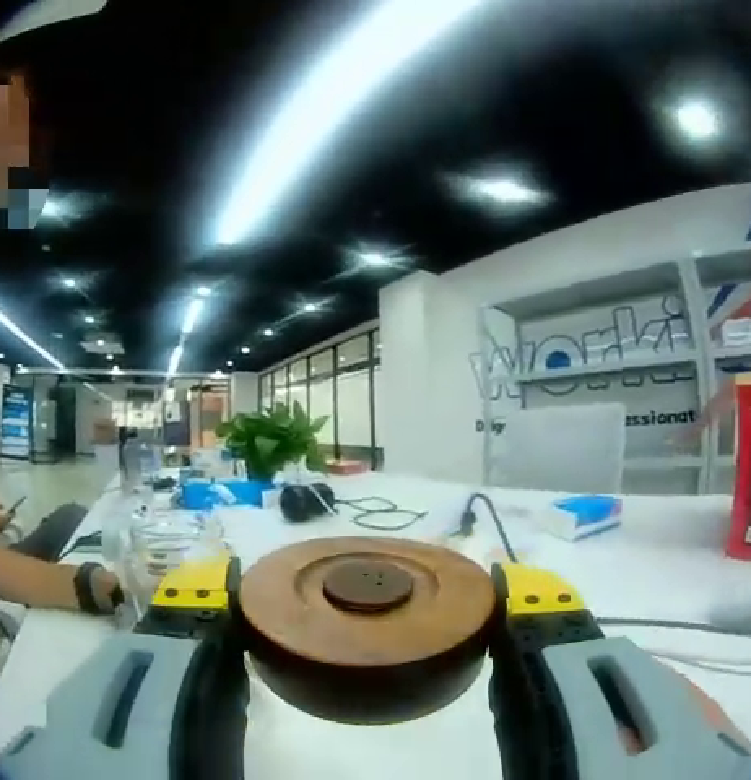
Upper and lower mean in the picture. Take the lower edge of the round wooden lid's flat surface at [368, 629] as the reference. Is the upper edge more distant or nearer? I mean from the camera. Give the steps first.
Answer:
Normal (right, down, forward): [0.03, -0.99, -0.13]
Result: More distant
